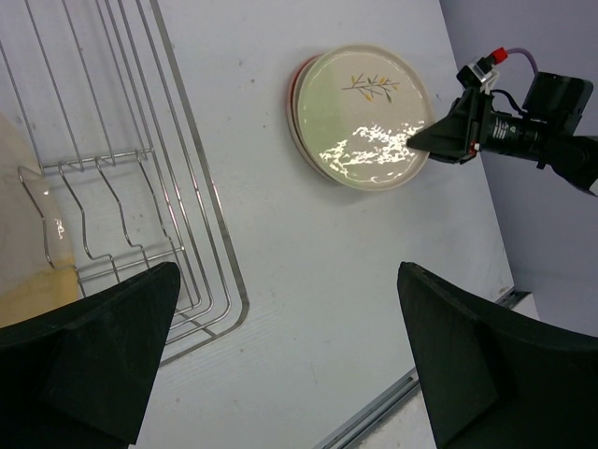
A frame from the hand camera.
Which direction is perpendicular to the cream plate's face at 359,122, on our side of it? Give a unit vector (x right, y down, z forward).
x=0.32, y=-0.03, z=-0.95

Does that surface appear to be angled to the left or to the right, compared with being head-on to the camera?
To the right

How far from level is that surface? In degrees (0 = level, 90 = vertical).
16 deg

